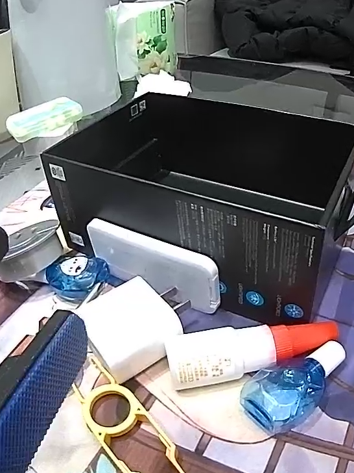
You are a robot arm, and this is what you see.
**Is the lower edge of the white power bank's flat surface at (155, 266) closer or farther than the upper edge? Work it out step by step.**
Normal (right, down, forward): (-0.53, 0.56, -0.63)
Result: Farther.

